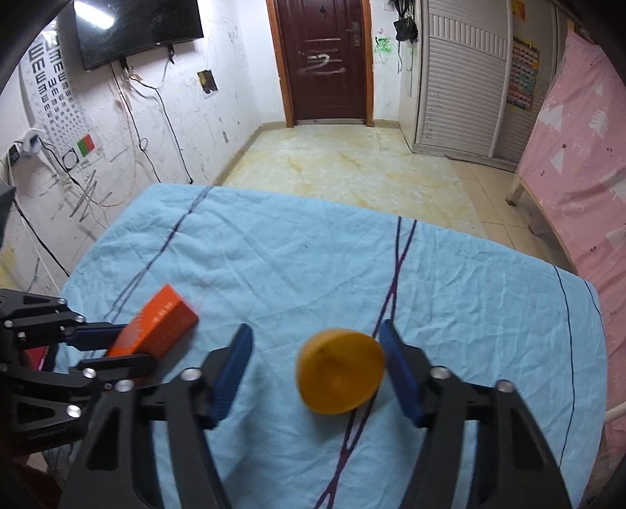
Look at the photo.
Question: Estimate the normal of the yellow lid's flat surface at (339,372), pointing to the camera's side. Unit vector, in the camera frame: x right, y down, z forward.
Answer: (0.20, -0.03, -0.98)

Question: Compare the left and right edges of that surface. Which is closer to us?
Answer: the left edge

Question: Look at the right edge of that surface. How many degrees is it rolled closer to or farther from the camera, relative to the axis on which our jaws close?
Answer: farther from the camera by 12°

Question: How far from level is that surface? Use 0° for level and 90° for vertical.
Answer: 41°

